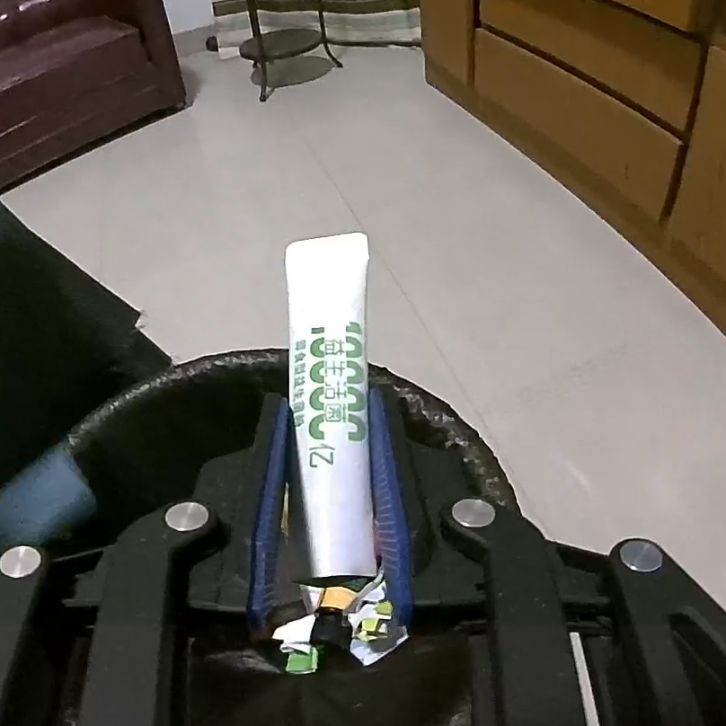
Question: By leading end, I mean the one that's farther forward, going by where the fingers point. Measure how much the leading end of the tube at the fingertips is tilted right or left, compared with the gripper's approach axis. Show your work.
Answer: Ends: upper x=320, y=234; lower x=340, y=582
Axis, lower to upper (right, down, forward): [-0.08, -0.86, 0.51]
Fingers: [-0.06, -0.41, 0.91]
Result: 3° left

